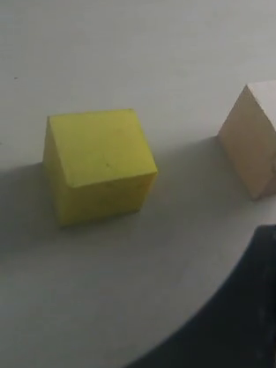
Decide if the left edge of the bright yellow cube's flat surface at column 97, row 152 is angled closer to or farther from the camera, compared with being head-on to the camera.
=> Closer to the camera
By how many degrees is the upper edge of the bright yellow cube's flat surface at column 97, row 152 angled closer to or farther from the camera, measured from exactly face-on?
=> 36° farther from the camera
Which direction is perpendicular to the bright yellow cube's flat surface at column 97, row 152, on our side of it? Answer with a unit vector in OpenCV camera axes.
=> (0.18, -0.53, -0.83)
